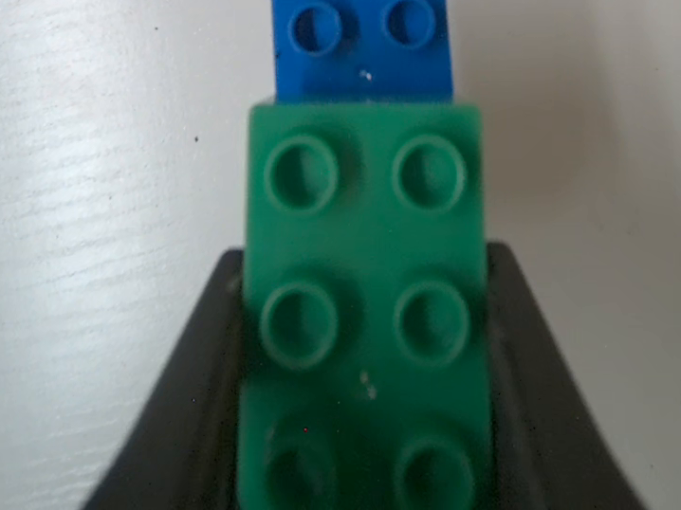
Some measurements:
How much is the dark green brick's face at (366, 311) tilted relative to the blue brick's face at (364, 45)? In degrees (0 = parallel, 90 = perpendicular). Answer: 6°
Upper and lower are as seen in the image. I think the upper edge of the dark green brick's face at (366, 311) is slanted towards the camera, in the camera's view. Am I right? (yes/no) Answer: yes
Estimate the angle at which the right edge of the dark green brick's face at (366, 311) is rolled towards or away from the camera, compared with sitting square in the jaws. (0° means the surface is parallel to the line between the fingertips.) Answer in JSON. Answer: {"direction": "towards", "degrees": 1}
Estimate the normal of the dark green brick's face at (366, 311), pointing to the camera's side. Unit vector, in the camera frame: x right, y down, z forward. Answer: x=-0.03, y=0.25, z=-0.97
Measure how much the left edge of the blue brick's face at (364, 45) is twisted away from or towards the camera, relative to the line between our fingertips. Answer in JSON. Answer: {"direction": "away", "degrees": 2}
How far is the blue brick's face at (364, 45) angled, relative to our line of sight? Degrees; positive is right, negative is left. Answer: -1
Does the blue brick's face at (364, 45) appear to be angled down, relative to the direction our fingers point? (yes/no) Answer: no
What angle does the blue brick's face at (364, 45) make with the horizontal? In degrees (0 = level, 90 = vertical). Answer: 4°
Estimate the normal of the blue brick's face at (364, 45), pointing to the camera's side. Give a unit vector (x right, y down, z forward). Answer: x=-0.05, y=0.35, z=-0.94
